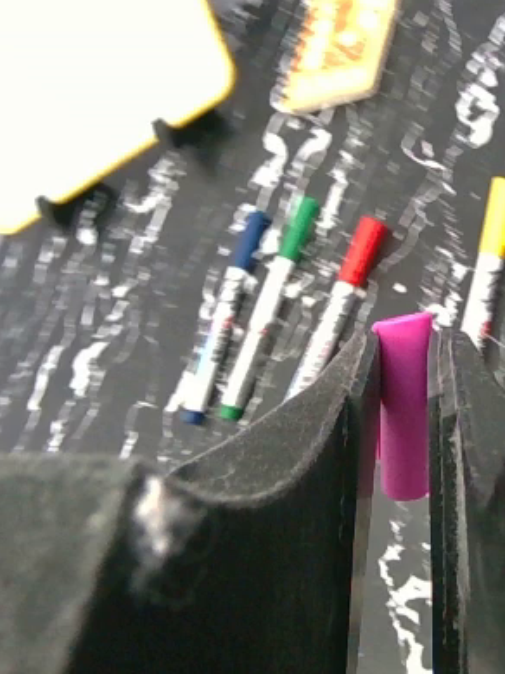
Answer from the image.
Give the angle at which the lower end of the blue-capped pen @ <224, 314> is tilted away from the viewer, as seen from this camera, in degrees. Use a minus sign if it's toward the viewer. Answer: -13
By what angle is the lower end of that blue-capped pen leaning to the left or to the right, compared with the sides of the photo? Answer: 18° to the left
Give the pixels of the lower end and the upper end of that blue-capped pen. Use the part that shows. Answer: <189, 423> and <258, 211>
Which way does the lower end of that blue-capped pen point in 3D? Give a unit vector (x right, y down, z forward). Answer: x=-0.27, y=0.94, z=-0.19
